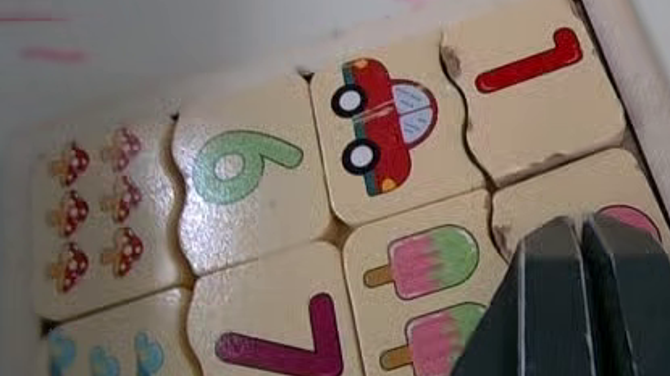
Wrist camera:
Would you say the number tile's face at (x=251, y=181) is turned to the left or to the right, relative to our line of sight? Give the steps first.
Normal (right, down, forward): x=-0.37, y=-0.37, z=-0.85
Result: Left
